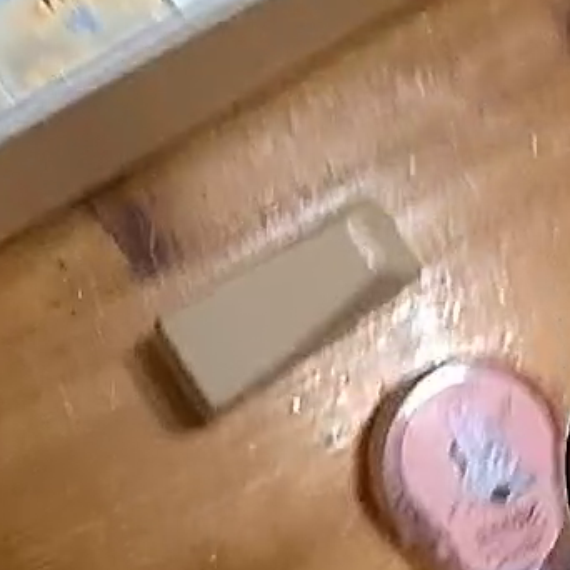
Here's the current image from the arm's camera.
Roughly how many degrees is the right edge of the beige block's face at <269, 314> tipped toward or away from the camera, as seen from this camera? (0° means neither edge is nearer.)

toward the camera by 7°

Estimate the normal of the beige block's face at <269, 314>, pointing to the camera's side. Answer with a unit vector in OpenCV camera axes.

x=-0.10, y=0.04, z=-0.99

